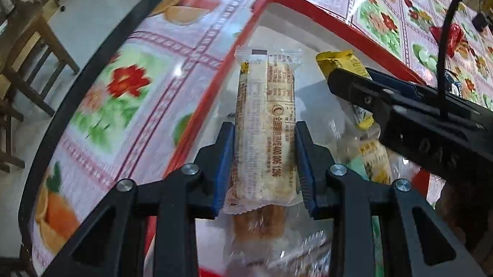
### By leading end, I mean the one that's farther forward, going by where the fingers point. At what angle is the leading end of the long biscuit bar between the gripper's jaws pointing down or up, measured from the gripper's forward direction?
50 degrees up.

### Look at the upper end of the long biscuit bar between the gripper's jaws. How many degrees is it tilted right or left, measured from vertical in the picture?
1 degree right.

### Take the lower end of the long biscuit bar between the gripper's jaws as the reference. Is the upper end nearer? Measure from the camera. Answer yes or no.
No.

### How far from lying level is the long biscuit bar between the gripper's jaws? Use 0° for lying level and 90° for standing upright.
9 degrees.

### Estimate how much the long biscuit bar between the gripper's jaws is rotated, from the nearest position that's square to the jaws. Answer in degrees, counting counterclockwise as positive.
-2

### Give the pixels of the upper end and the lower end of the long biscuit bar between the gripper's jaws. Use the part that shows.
column 266, row 50 and column 262, row 217

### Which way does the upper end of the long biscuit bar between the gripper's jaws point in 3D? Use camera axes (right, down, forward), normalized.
(0.05, -0.99, 0.13)

